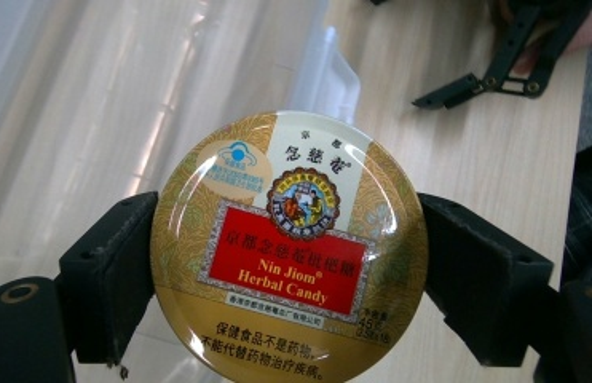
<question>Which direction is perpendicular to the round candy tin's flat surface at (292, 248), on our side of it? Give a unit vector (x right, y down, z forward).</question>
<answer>[0.14, -0.03, -0.99]</answer>
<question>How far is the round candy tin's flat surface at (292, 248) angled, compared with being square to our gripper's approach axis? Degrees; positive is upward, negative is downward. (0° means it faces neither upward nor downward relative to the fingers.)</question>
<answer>19</answer>
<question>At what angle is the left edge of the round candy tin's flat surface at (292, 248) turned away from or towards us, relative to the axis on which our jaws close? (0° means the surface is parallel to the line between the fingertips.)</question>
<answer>Towards by 1°.</answer>
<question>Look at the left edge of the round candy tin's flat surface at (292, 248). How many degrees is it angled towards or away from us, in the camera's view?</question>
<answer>Towards by 7°.</answer>
